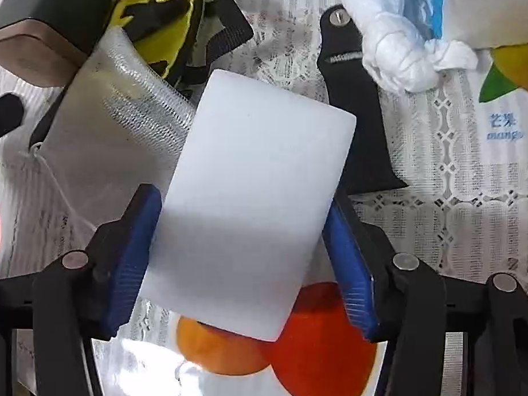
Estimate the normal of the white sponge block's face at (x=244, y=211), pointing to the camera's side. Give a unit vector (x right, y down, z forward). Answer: x=-0.01, y=0.01, z=-1.00
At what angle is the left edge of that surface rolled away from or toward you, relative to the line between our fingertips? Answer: away by 4 degrees
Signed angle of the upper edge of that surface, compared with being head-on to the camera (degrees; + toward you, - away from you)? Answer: 3
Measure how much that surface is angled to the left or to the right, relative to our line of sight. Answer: left by 3 degrees
